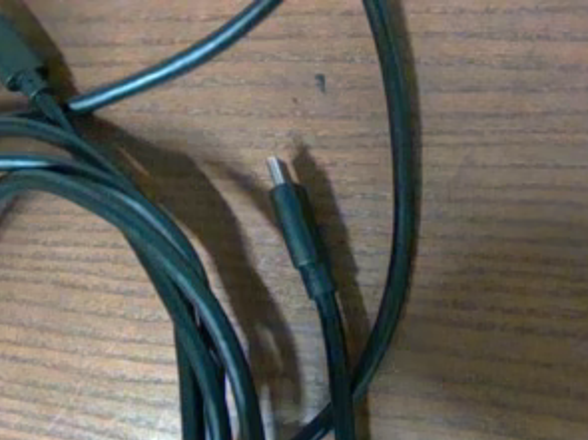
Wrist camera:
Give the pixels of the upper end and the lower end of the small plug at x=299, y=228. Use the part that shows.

x=272, y=157 and x=324, y=297

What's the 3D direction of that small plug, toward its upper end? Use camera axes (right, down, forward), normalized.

[-0.33, -0.89, 0.32]

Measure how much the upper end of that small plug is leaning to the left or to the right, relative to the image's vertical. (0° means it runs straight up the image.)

20° to the left

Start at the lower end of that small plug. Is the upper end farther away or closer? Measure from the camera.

farther away

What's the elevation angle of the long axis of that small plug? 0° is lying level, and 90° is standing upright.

2°

